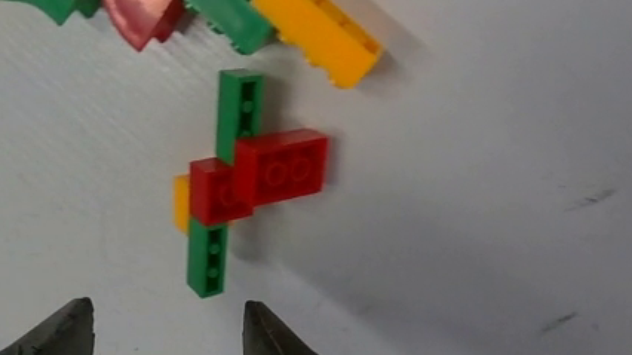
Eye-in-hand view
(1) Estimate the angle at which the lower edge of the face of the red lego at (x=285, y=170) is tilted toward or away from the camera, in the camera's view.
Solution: 22 degrees away
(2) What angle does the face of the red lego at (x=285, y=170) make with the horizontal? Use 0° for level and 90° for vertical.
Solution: 47 degrees
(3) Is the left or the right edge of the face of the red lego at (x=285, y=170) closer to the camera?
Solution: Left
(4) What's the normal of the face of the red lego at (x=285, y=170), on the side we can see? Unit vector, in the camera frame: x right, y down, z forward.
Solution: [0.58, 0.33, -0.74]
